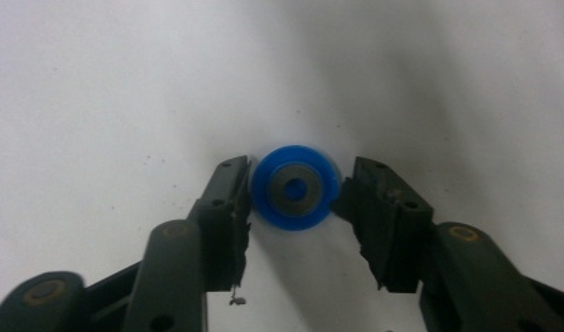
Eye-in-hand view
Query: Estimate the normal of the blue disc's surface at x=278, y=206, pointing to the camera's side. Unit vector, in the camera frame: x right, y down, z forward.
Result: [0.05, 0.13, -0.99]
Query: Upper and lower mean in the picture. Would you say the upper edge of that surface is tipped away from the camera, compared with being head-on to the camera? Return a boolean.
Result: False
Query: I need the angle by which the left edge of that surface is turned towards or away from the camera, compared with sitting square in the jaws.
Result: 0 degrees.
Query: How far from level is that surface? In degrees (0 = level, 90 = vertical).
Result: 1 degree.
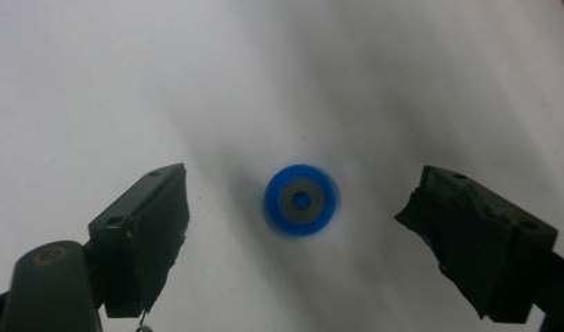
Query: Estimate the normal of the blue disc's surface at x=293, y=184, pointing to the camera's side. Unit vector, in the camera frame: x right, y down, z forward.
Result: [0.00, 0.01, -1.00]
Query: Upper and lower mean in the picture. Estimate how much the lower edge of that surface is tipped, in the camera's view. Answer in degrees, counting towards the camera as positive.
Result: -4
